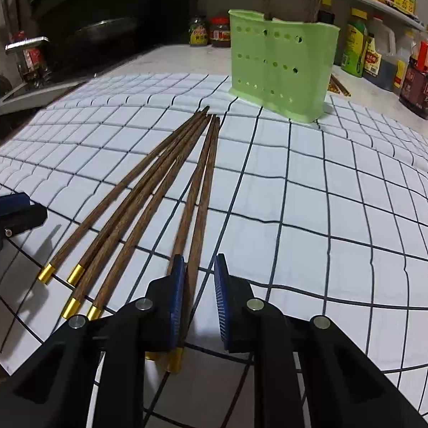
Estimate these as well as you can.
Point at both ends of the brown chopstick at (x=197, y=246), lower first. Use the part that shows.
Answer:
(x=175, y=374) and (x=217, y=117)
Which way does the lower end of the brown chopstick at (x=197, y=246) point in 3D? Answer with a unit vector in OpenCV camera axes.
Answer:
x=-0.10, y=0.79, z=-0.61
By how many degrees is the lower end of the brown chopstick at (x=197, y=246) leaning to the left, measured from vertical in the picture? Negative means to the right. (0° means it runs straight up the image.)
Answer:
9
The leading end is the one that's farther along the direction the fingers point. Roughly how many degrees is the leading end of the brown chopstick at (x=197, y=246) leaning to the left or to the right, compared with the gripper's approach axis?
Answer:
10° to the right.
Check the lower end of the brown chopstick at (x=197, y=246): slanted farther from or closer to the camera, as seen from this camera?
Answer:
Closer to the camera.
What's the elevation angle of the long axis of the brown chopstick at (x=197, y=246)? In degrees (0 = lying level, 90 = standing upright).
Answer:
0°.
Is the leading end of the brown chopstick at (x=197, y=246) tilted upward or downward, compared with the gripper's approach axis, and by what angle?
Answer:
36° upward.
